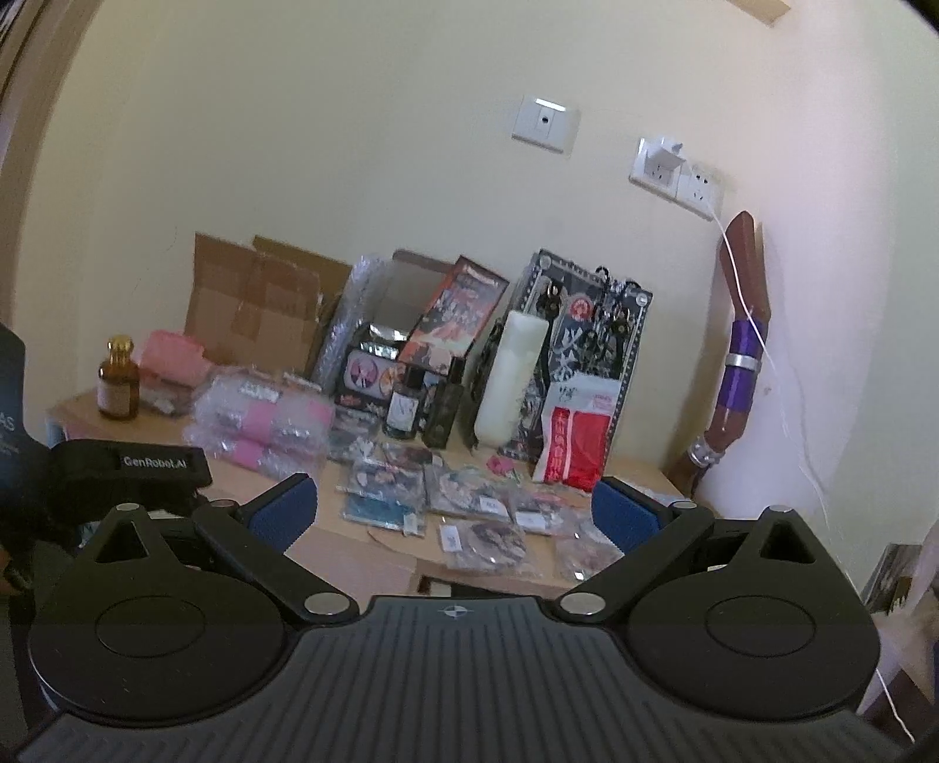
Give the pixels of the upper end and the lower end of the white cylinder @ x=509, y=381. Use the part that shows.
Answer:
x=529, y=313 and x=488, y=448
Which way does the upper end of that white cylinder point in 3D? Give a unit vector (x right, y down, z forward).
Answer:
[0.27, -0.94, -0.21]
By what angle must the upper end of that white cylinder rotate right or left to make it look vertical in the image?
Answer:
Turn it 17° left.
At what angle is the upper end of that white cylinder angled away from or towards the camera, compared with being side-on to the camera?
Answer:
11° towards.
